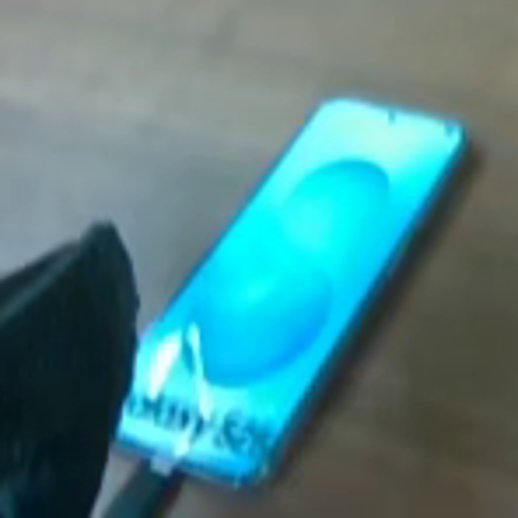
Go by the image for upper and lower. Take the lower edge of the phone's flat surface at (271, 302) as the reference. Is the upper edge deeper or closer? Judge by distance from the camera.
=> Deeper.
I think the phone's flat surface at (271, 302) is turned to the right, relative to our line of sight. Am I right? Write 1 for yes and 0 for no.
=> 0
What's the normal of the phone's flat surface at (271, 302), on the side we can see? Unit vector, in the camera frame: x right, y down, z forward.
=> x=-0.34, y=-0.61, z=-0.72
